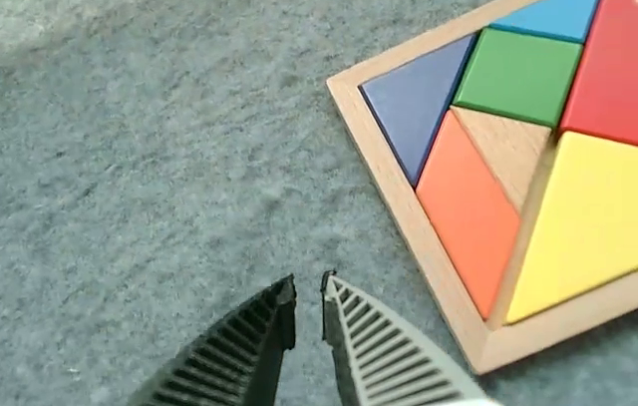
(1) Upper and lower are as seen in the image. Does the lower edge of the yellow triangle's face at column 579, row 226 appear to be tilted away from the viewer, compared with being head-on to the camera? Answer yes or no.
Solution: no
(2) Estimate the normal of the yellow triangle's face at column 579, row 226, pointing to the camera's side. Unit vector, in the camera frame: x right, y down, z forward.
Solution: x=-0.19, y=-0.35, z=-0.92
